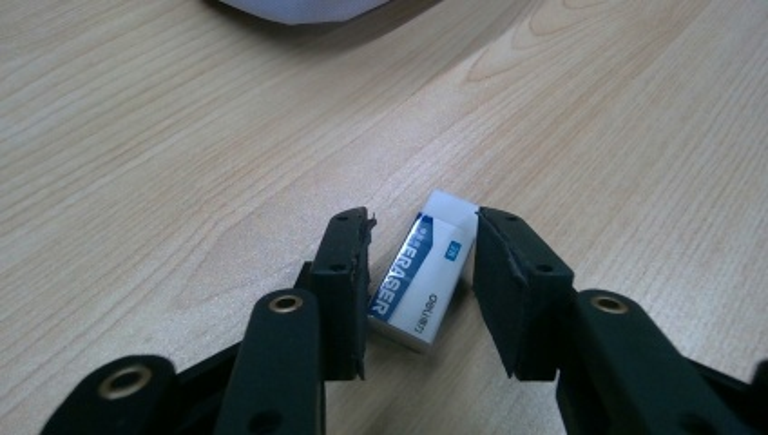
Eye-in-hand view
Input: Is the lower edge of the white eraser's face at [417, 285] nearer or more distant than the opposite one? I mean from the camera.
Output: nearer
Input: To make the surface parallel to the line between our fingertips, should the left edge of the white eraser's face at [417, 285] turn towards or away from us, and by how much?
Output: turn it away from us by 3 degrees
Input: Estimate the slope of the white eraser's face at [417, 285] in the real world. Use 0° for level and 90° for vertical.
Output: 1 degree
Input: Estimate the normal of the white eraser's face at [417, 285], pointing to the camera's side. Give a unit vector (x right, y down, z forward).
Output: [0.06, -0.49, -0.87]
